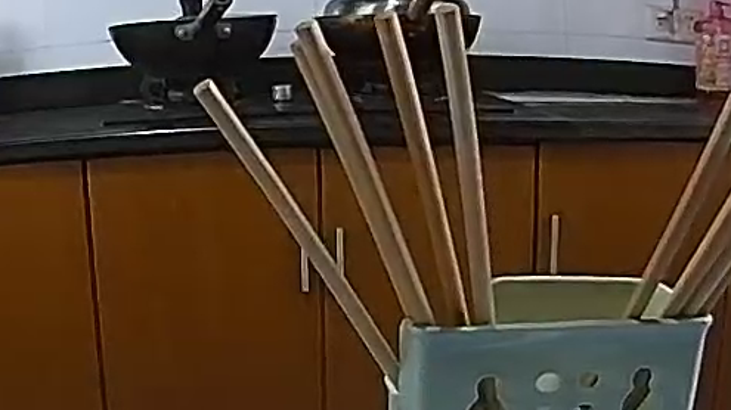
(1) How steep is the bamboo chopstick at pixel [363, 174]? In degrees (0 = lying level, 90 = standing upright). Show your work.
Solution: Ends: upper [299, 25]; lower [422, 326]
Axis, lower to upper (right, down, forward): x=-0.33, y=-0.83, z=-0.46
Up: x=0.01, y=-0.99, z=-0.16
Result: 63°
